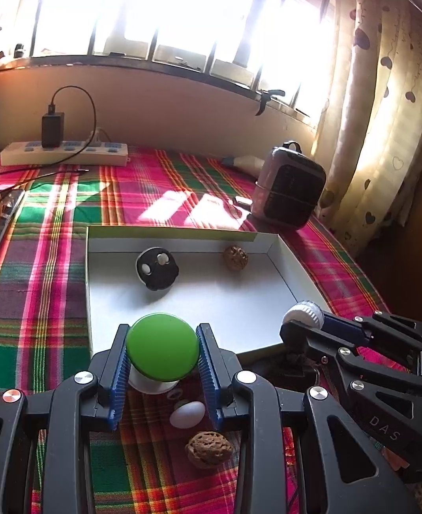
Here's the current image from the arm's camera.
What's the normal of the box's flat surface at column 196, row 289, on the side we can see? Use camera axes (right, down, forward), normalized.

x=0.34, y=-0.71, z=-0.61

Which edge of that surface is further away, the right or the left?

right

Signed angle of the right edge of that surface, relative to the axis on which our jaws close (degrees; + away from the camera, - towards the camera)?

12

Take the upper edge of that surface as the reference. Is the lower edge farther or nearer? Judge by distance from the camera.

nearer

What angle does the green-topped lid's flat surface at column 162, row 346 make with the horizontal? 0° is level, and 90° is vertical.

6 degrees

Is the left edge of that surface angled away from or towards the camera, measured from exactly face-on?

towards

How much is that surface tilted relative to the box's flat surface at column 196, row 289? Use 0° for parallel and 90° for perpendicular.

6 degrees

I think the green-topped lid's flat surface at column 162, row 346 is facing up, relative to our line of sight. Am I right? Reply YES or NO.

YES

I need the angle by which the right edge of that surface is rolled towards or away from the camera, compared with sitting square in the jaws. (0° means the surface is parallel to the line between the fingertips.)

away by 7 degrees

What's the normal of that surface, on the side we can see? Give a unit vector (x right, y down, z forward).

x=0.28, y=-0.67, z=-0.69

